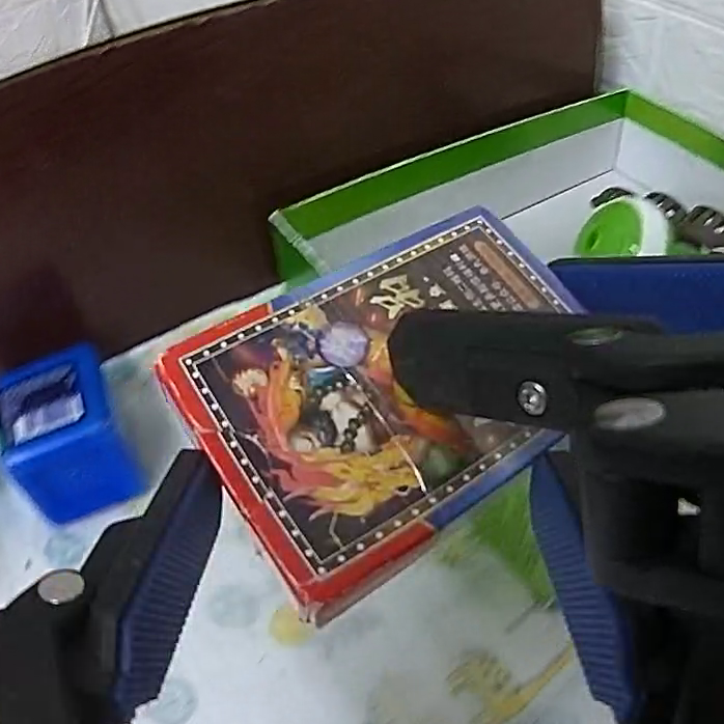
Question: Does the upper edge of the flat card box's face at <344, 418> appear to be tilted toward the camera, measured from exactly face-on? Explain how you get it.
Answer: Normal (right, down, forward): x=0.13, y=-0.50, z=-0.85
Result: No.

